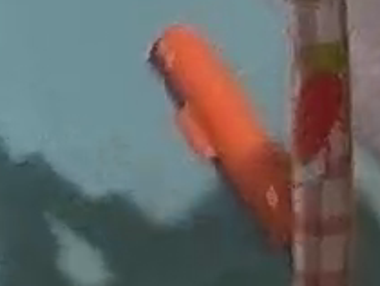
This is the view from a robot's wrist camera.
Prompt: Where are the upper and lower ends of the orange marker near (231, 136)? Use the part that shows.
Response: (162, 32) and (296, 241)

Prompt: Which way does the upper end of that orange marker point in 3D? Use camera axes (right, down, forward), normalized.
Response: x=-0.54, y=-0.81, z=0.24

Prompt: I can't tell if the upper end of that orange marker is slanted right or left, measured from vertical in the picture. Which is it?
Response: left

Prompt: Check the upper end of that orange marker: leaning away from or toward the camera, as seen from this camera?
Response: away from the camera

